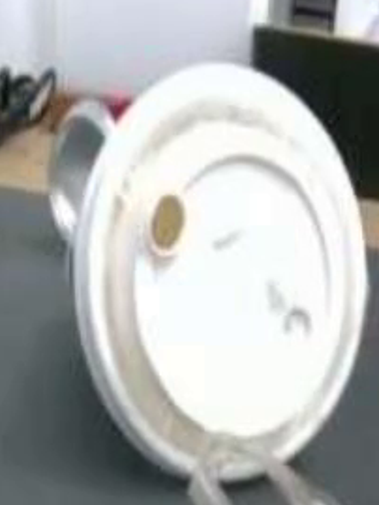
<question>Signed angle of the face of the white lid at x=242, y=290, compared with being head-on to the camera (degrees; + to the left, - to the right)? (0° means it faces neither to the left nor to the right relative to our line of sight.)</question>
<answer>-21</answer>
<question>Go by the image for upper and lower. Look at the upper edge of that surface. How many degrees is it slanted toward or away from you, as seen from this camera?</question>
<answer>4 deg away</answer>
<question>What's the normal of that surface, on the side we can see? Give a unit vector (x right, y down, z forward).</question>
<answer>(0.31, -0.09, -0.95)</answer>
